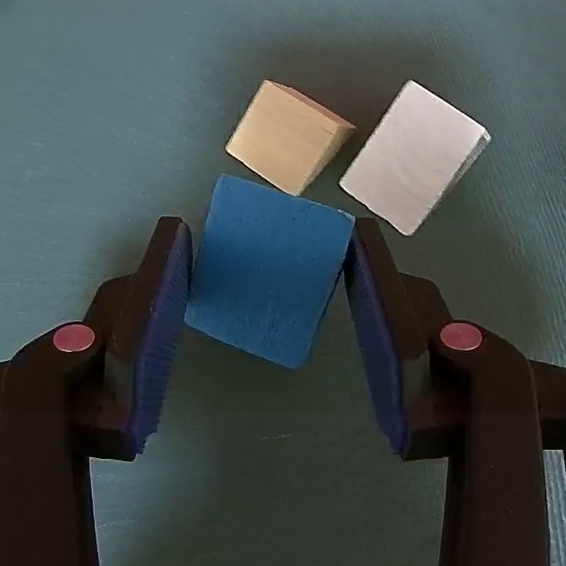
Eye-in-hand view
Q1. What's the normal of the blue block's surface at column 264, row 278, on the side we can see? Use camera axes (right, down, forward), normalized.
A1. x=-0.27, y=0.36, z=-0.89

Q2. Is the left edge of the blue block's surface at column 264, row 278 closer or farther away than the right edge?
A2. Farther away.

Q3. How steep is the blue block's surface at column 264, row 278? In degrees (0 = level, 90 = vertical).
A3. 51°.

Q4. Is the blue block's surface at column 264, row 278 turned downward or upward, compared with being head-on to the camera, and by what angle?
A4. 22° down.

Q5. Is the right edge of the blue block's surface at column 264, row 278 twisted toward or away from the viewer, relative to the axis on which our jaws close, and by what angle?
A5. 18° toward.

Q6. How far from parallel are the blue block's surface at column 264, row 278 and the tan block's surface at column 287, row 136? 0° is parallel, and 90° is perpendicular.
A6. 7°.

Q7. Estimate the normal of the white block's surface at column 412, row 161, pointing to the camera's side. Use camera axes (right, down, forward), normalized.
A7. x=-0.35, y=0.22, z=-0.91

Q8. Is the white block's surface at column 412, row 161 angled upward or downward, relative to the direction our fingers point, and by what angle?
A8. 22° up.

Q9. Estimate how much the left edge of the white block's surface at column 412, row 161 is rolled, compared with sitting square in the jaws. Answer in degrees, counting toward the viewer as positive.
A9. -22

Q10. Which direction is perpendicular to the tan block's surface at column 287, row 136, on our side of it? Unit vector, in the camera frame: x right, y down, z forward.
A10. x=-0.32, y=0.25, z=-0.91

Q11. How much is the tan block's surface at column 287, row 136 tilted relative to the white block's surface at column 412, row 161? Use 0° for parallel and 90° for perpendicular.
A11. 3°.

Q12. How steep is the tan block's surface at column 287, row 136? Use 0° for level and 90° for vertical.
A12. 46°.

